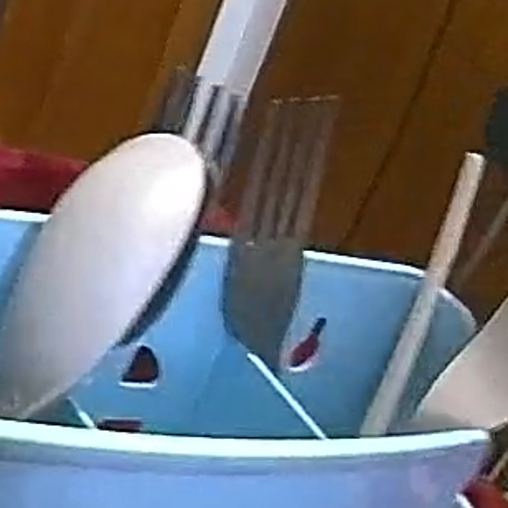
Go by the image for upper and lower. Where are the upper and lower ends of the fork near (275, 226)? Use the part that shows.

(298, 89) and (246, 361)

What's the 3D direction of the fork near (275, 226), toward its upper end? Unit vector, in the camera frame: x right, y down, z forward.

x=0.19, y=-0.89, z=-0.42

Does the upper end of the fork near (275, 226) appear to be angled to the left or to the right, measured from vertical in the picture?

To the right

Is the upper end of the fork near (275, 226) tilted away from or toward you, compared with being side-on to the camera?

Toward me

